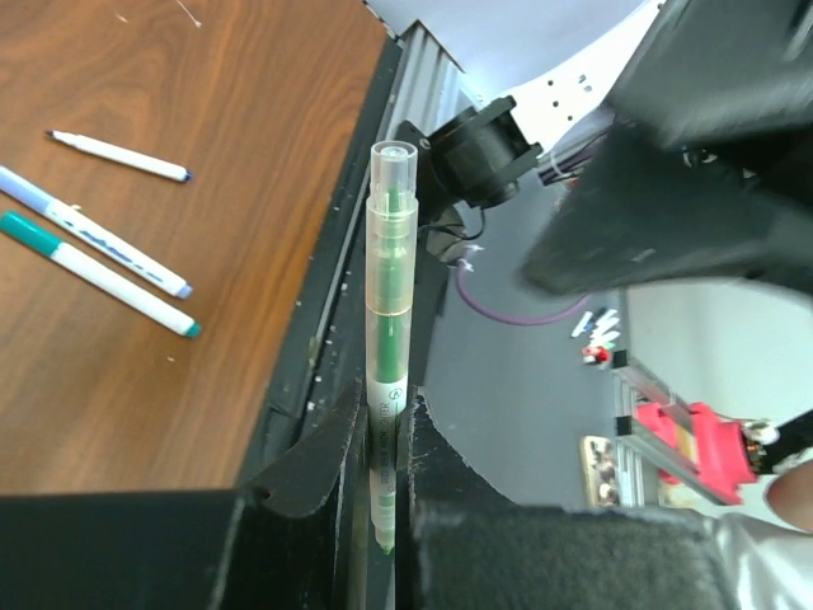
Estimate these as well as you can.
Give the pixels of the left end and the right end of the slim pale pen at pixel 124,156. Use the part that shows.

46,132 and 191,177

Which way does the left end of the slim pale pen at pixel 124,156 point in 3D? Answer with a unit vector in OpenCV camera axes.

[-0.73, -0.15, -0.67]

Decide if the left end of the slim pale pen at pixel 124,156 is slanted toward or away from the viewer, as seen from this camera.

toward

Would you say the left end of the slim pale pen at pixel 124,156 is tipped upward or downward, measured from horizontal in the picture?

up

